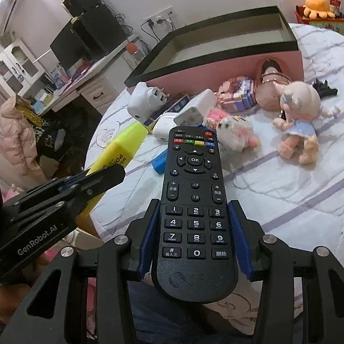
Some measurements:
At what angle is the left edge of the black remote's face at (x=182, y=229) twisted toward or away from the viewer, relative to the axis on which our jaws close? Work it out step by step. Normal (right, down, forward): (0.03, -0.68, -0.73)
Line between the fingertips: (0.99, 0.01, -0.11)
Result: toward by 6°
